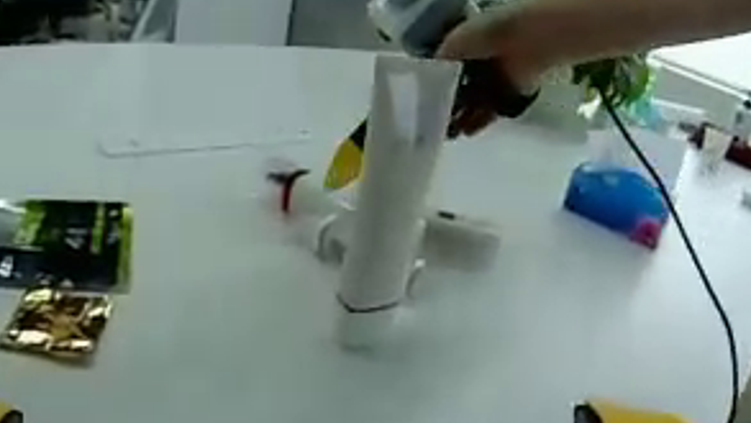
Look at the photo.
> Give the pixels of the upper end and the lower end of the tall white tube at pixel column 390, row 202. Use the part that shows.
column 415, row 55 and column 360, row 348
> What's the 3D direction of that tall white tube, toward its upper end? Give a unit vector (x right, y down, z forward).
(0.16, -0.89, -0.43)
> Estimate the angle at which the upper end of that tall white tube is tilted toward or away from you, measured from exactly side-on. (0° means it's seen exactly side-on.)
26 degrees toward
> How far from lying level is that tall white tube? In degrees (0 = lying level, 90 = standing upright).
87 degrees
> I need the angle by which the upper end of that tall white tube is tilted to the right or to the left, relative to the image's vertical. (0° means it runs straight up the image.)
11 degrees right
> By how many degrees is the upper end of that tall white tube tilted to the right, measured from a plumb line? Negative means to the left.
-2
